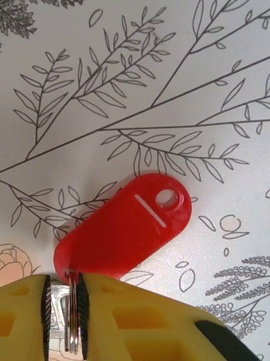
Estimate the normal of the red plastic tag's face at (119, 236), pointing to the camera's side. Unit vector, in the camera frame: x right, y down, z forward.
[0.07, 0.31, -0.95]

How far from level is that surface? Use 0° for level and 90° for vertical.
1°

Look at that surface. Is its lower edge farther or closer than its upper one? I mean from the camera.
Farther

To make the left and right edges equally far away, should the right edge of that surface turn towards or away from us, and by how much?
Turn it towards us by 1°

